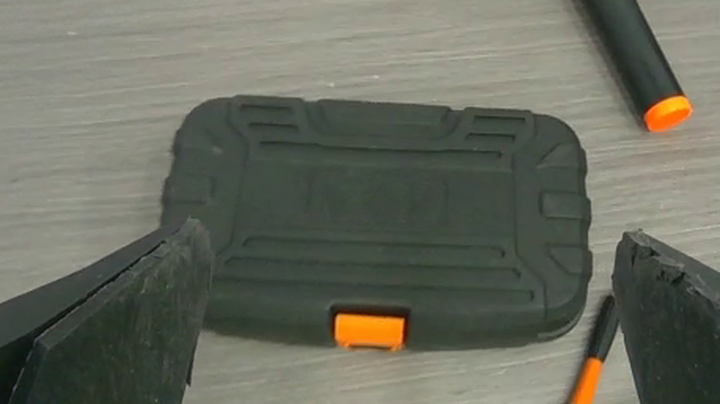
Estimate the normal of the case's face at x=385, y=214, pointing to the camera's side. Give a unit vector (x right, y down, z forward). [-0.04, -0.40, -0.92]
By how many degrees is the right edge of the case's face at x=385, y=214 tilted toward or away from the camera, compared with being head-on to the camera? 1 degree toward the camera.
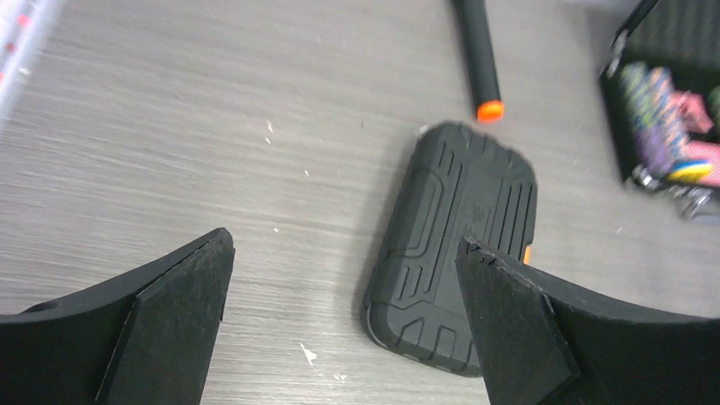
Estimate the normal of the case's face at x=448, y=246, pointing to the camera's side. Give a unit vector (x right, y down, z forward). [0.27, -0.28, -0.92]
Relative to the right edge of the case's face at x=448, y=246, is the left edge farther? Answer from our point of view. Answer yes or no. No.
